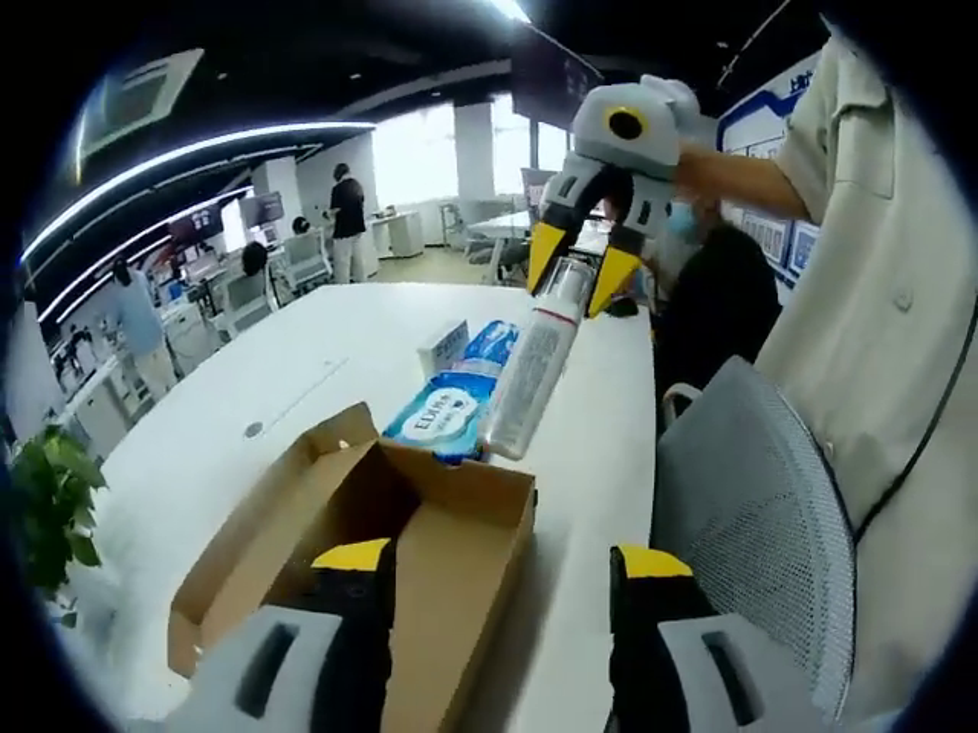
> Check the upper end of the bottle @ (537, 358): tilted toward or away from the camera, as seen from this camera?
Away from the camera.
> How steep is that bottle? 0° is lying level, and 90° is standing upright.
40°.
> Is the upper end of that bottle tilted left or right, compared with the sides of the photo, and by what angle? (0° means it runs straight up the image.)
Right by 23°.
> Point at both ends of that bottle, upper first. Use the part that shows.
(577, 261) and (496, 455)
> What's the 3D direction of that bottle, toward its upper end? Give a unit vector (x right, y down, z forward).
x=0.40, y=-0.90, z=0.18
